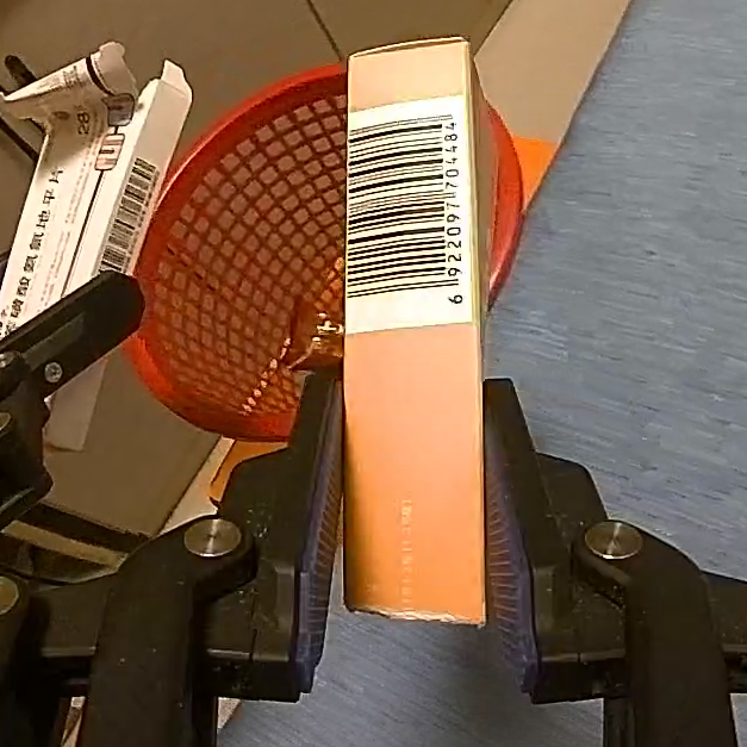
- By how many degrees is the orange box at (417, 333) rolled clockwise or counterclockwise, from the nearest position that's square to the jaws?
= clockwise by 1°
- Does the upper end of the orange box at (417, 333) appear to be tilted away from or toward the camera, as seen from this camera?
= away
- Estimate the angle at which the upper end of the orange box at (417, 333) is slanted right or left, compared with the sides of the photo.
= 0°
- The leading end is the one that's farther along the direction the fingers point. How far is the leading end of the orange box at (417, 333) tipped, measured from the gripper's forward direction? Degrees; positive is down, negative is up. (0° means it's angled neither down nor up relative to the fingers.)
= -53
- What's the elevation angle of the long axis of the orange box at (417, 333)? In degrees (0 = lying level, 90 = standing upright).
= 12°
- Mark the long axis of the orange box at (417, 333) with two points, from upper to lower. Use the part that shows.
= (416, 39) and (415, 626)
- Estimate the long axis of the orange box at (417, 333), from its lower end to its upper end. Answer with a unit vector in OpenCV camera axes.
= [0.02, -0.99, 0.16]
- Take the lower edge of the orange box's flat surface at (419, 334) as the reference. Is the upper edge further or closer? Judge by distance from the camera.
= further
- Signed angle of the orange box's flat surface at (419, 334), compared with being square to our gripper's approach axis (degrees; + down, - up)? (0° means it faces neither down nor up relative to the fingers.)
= -37
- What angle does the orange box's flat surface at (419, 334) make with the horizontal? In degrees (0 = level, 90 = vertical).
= 12°
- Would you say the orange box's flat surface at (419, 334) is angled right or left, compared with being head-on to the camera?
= left
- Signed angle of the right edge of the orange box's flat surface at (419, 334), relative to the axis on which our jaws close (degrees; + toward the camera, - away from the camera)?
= 19
